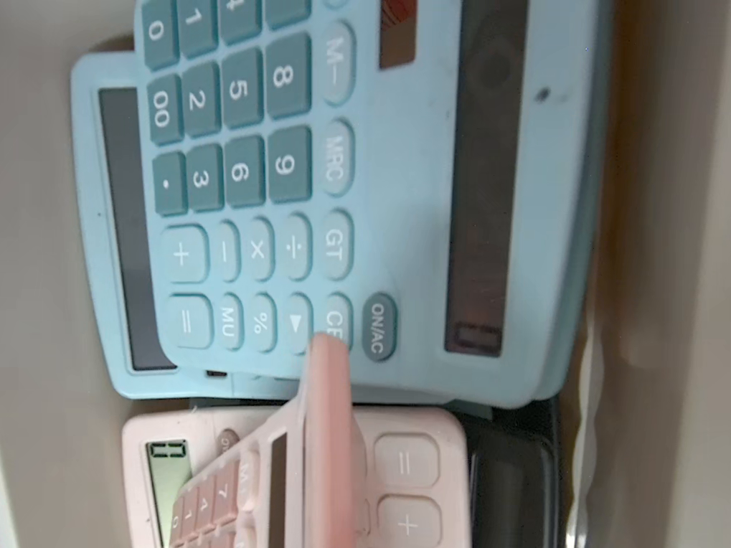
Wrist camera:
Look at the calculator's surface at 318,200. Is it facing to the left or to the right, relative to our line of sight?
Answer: To the left.
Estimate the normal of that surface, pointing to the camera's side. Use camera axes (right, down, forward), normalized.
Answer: (-0.47, -0.05, -0.88)
